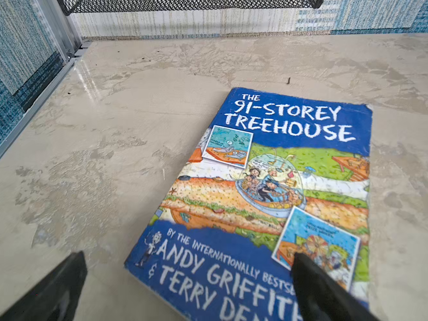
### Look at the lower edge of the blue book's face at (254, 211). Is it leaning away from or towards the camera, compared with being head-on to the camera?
towards

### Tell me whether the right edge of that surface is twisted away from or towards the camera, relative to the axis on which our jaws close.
towards

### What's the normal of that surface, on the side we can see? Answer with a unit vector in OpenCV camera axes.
x=-0.07, y=-0.61, z=-0.79

